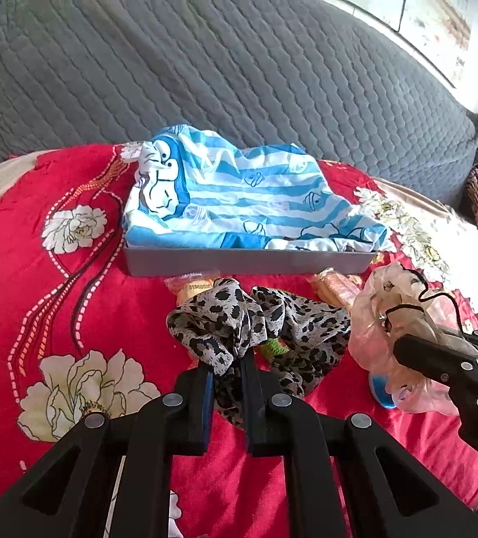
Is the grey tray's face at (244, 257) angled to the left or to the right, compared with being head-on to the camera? to the right
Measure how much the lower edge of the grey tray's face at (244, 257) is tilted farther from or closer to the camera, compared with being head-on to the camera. farther from the camera by 41°
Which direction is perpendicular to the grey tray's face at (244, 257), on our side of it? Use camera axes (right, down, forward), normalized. [0.19, 0.68, -0.71]
